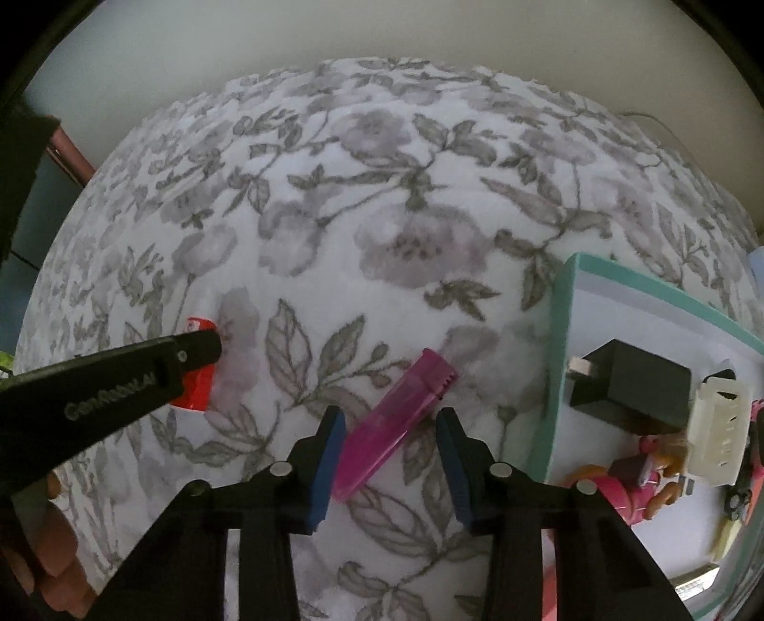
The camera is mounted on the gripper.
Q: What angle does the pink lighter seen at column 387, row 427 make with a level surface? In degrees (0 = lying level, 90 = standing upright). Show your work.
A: Ends: upper column 441, row 356; lower column 330, row 495
Axis, lower to upper (right, down, forward): x=0.62, y=-0.75, z=0.22
Up: x=-0.13, y=-0.37, z=-0.92
Result: 0°
